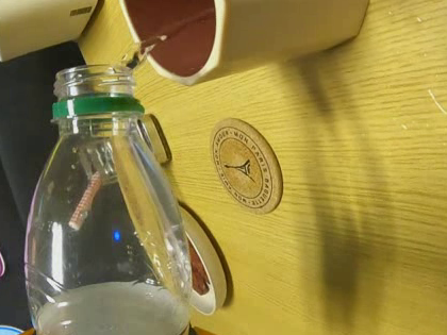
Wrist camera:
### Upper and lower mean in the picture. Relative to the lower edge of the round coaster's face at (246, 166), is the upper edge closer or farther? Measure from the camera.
closer

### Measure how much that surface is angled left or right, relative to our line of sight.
left by 54°

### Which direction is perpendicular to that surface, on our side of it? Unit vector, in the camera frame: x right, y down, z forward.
x=-0.81, y=0.29, z=-0.51

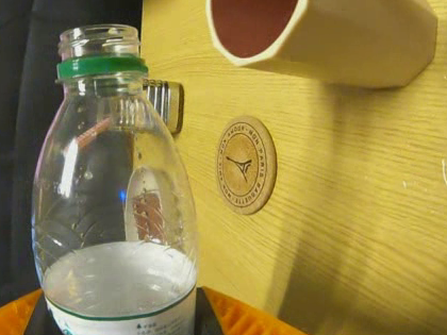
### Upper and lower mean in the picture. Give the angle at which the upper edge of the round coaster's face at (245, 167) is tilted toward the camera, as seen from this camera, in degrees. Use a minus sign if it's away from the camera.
-6

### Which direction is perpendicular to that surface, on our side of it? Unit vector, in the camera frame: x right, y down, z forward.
x=-0.84, y=-0.06, z=-0.53

